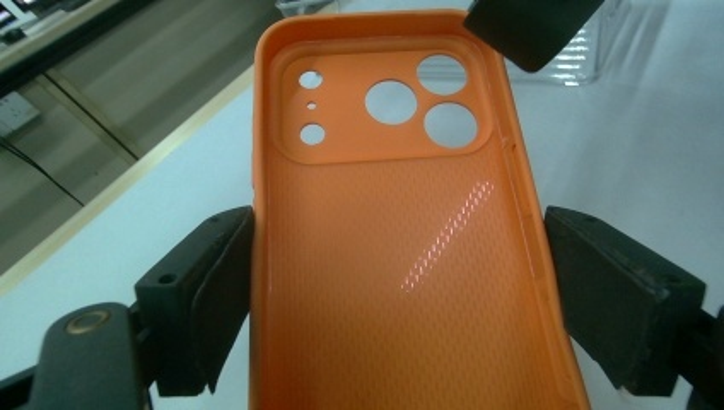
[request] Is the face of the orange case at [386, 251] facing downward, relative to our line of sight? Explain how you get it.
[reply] Normal (right, down, forward): [0.01, -0.31, -0.95]
Result: no
